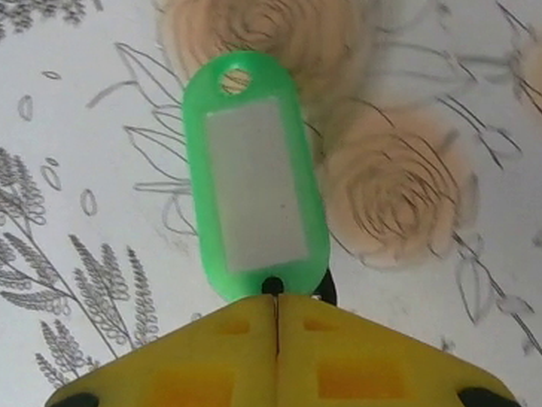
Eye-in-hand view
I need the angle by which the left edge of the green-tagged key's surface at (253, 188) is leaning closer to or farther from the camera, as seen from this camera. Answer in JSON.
{"direction": "farther", "degrees": 7}
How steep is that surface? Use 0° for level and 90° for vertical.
20°.
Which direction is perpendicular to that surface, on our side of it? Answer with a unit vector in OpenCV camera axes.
x=-0.10, y=-0.08, z=-0.99
